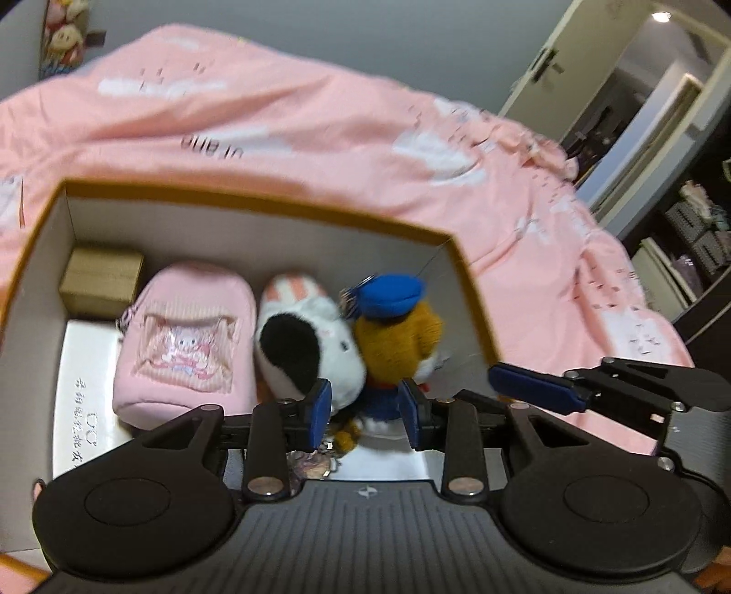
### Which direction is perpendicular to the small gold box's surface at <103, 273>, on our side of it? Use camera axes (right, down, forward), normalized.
[0.45, -0.48, -0.75]

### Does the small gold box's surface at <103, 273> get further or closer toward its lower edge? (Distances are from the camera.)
closer

